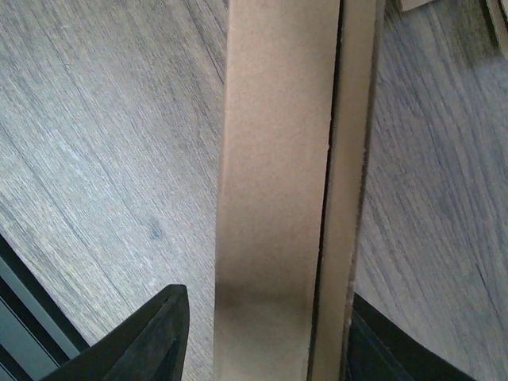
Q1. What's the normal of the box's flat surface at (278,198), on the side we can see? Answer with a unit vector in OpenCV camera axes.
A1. [-0.12, 0.14, -0.98]

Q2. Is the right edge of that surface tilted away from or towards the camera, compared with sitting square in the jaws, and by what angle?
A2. Towards by 6°

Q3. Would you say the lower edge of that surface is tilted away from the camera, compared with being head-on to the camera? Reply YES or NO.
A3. YES

